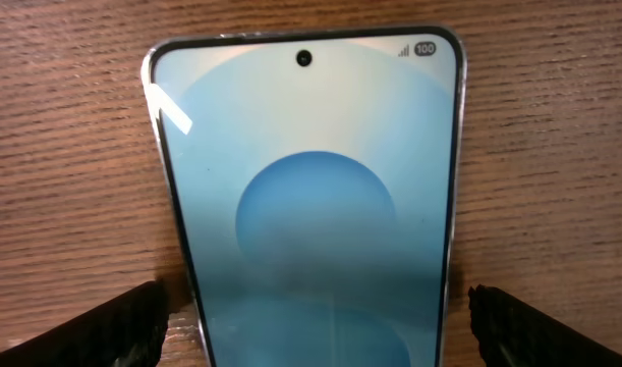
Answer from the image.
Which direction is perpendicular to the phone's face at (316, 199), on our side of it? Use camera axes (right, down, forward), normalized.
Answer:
x=0.00, y=0.32, z=-0.95
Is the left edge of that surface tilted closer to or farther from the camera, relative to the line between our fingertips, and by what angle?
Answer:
3 degrees closer.
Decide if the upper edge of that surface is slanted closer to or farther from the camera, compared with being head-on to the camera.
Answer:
Closer.
